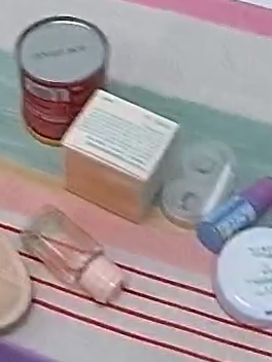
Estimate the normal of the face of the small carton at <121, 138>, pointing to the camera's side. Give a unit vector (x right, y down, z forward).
[0.06, -0.50, -0.87]
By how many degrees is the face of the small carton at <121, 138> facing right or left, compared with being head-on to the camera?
right by 3°
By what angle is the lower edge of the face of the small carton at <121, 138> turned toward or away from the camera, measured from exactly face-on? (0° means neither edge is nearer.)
toward by 34°
